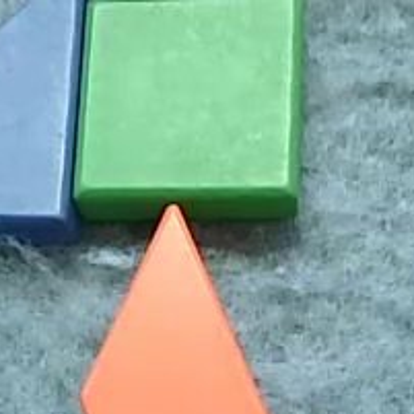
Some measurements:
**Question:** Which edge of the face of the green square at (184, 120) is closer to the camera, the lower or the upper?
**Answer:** lower

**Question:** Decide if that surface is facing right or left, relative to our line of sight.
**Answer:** left

